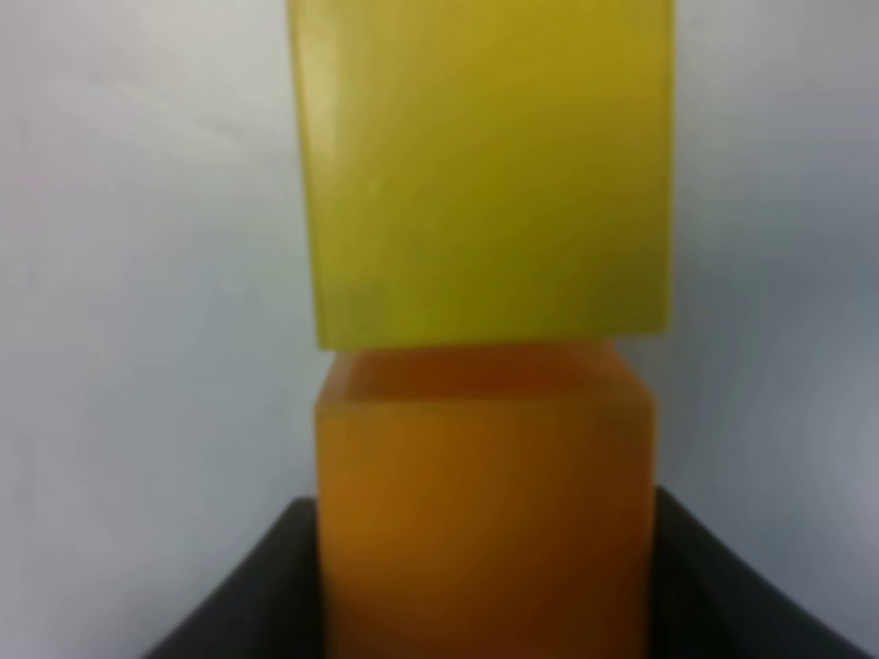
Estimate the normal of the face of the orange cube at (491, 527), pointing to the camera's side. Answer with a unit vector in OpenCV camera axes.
x=0.04, y=0.21, z=-0.98
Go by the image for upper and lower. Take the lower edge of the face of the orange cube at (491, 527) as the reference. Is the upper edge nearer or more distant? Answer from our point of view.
Nearer.
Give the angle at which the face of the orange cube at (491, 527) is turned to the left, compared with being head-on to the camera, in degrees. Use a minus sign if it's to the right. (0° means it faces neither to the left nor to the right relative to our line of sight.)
-6
